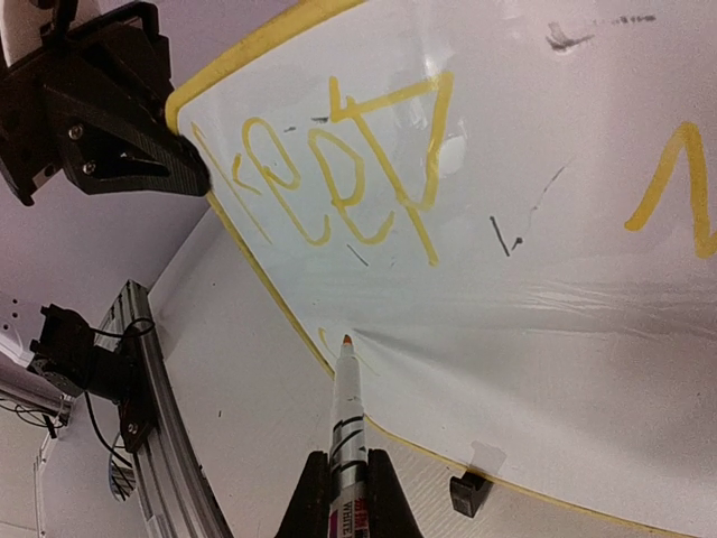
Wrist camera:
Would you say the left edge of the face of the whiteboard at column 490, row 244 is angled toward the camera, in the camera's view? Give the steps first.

Normal (right, down, forward): x=-0.55, y=0.66, z=-0.52
Result: No.

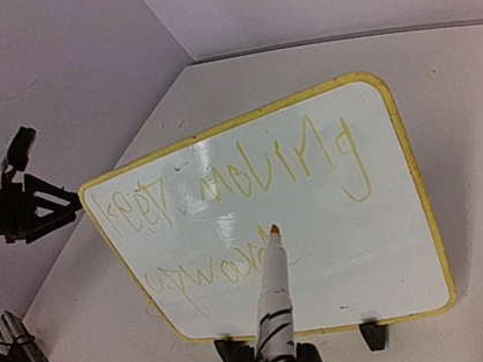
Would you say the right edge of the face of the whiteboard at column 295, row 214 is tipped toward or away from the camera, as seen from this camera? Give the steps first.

Normal (right, down, forward): x=-0.34, y=0.48, z=-0.81
Result: Toward.

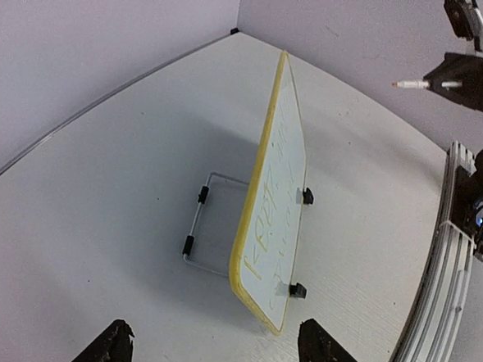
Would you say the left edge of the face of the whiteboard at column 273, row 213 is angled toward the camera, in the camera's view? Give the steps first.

Normal (right, down, forward): x=0.94, y=0.01, z=-0.35
Result: Yes.

